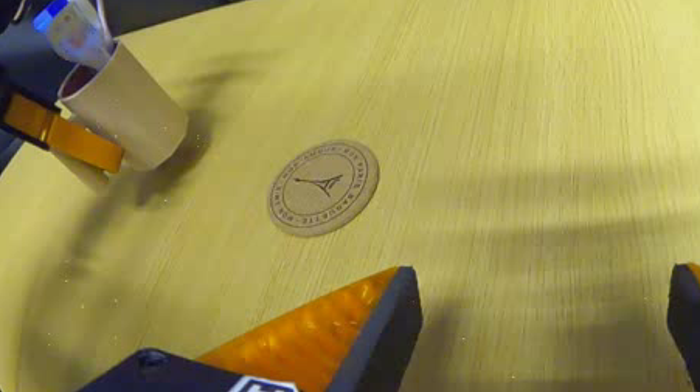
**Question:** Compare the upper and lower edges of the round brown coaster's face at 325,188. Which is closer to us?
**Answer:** lower

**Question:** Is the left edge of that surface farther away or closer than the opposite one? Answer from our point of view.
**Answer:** farther away

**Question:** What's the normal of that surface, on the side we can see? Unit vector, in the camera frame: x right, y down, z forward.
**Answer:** x=-0.46, y=-0.54, z=-0.71

